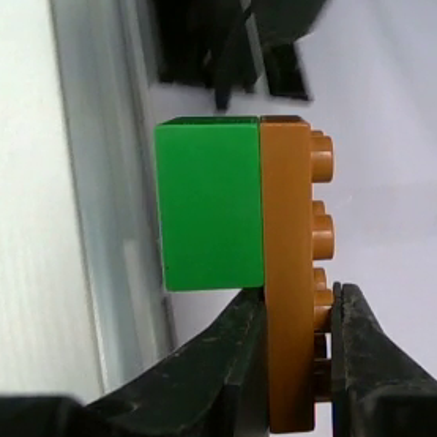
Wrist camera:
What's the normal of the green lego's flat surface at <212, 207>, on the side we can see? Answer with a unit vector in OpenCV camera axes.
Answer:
[-0.11, 0.23, -0.97]
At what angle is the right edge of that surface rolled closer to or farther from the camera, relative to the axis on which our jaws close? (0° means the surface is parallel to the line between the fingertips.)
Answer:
farther from the camera by 4 deg
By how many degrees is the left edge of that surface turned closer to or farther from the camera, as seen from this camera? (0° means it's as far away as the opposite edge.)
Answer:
farther from the camera by 7 deg
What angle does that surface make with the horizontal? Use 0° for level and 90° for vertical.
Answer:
45 deg
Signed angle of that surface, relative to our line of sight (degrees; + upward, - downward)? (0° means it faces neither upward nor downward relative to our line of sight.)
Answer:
-12
